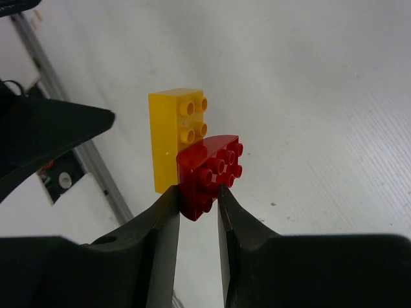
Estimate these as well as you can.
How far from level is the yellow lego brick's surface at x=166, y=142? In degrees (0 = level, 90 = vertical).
14 degrees.
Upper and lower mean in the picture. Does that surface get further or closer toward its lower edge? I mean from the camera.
Further.
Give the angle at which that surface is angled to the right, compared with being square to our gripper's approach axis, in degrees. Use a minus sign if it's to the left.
-26
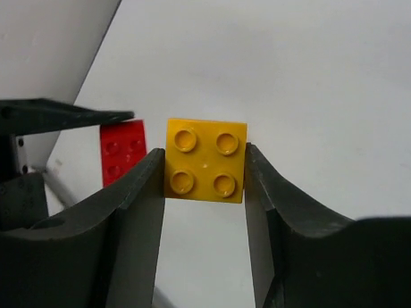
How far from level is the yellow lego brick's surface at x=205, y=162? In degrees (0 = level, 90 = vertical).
35 degrees.
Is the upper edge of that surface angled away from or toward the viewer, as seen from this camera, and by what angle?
9 degrees toward.
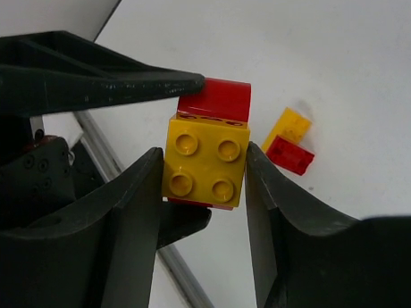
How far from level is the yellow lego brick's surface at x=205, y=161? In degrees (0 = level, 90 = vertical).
38 degrees.
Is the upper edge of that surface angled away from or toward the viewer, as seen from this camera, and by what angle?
14 degrees toward.
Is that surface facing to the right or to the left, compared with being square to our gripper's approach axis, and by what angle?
0 degrees.
